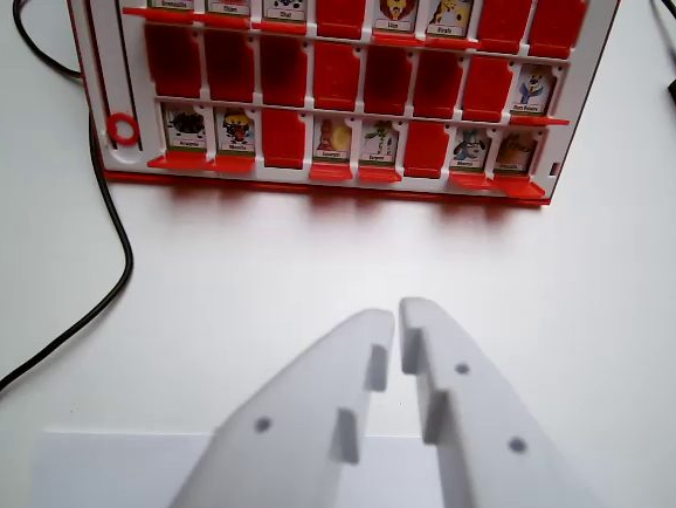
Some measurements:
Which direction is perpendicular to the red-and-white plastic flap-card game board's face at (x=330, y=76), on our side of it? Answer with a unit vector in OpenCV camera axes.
(0.01, 0.48, -0.87)
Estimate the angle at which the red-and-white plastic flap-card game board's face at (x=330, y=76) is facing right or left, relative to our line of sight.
0°
